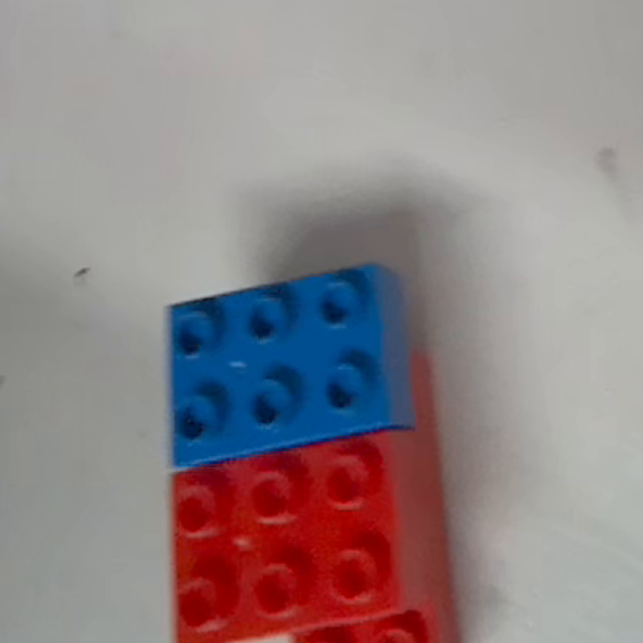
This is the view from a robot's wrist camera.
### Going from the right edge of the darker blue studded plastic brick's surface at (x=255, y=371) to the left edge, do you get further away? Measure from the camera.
Yes.

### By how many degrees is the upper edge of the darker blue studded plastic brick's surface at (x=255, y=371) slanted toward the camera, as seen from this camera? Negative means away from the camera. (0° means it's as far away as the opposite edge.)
-8

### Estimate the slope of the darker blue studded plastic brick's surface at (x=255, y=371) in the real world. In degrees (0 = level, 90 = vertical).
12 degrees.

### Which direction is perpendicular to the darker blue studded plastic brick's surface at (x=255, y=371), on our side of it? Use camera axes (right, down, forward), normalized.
x=-0.30, y=-0.16, z=-0.94

